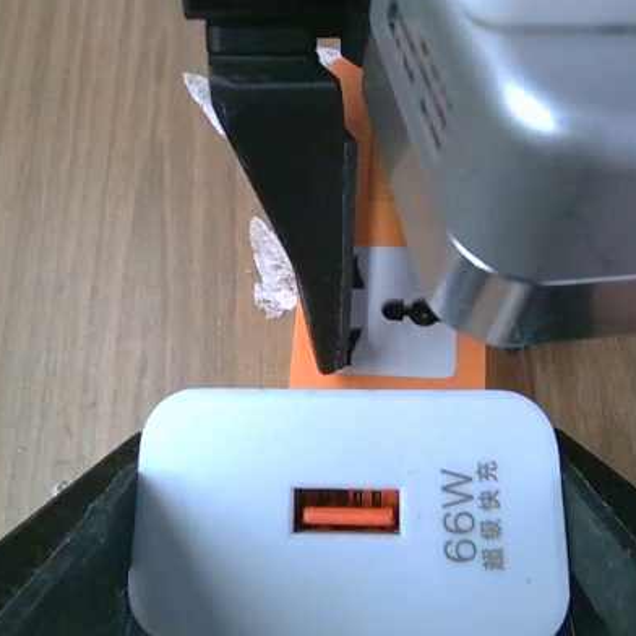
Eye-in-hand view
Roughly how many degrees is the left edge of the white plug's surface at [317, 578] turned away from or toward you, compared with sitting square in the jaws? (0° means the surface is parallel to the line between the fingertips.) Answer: 2 deg away from me
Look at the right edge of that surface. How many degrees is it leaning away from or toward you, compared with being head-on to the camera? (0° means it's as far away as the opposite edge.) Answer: 5 deg toward me
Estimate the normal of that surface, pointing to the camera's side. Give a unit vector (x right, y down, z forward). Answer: (-0.09, -0.15, -0.99)
